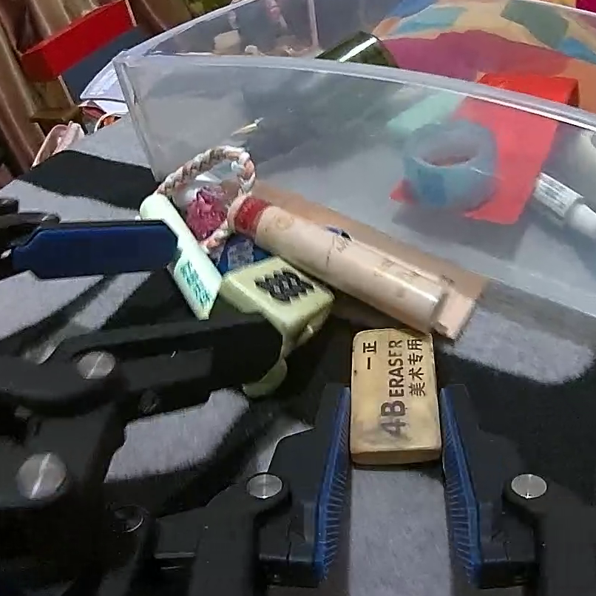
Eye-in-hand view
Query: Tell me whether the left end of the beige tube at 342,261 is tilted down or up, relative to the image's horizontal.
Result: Up
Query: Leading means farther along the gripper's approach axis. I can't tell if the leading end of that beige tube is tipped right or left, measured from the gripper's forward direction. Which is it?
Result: Left
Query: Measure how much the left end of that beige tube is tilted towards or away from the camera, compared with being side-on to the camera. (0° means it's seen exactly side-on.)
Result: Away by 27 degrees
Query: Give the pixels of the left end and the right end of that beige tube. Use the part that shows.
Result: 234,206 and 451,316
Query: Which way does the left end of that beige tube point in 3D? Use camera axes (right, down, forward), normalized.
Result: (-0.77, -0.44, 0.46)
